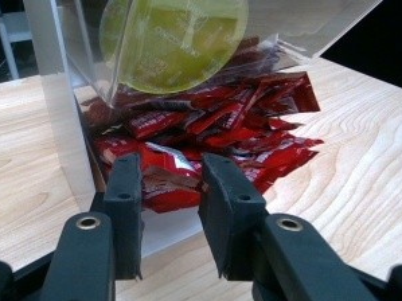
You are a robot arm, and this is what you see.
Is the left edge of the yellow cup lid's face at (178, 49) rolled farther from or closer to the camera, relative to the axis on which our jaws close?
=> Closer to the camera
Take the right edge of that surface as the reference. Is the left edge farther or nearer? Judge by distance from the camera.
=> Nearer
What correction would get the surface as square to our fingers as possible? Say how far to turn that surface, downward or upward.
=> Turn it 42 deg upward
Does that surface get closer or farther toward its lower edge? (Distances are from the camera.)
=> Farther
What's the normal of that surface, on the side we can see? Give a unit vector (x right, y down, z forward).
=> x=0.37, y=0.81, z=-0.45
